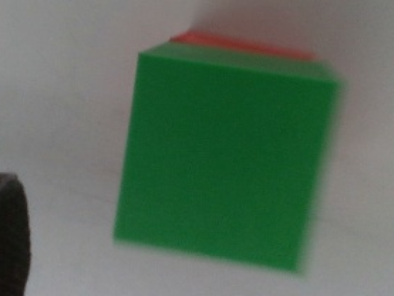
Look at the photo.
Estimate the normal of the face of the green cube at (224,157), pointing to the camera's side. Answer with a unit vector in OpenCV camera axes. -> [-0.10, 0.17, -0.98]
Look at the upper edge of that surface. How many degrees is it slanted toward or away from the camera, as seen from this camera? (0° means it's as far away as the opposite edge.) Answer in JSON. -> {"direction": "toward", "degrees": 11}
